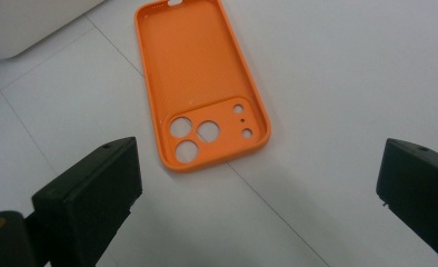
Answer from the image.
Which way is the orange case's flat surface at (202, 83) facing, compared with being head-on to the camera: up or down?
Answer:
Up
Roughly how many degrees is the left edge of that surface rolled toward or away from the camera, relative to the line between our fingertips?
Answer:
Away from the camera by 4°
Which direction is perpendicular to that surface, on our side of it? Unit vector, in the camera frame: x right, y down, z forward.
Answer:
[-0.12, -0.36, -0.93]
